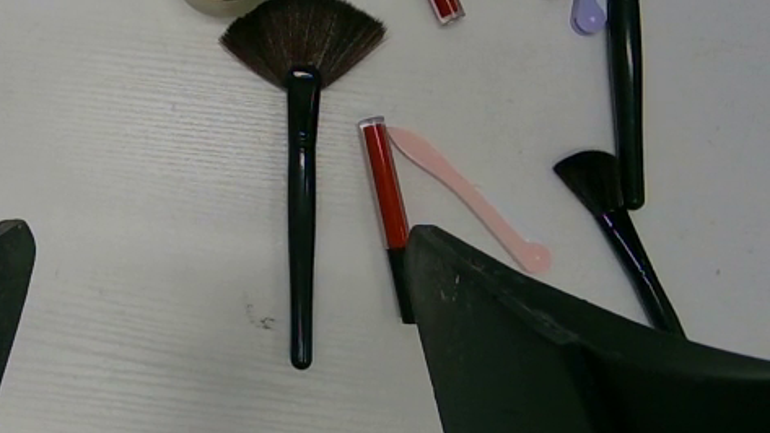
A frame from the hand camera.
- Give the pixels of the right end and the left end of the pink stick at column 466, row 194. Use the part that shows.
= column 546, row 272 and column 393, row 122
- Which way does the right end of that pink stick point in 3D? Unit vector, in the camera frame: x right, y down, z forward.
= (0.69, 0.70, 0.14)
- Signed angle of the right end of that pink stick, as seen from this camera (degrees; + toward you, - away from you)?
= -12
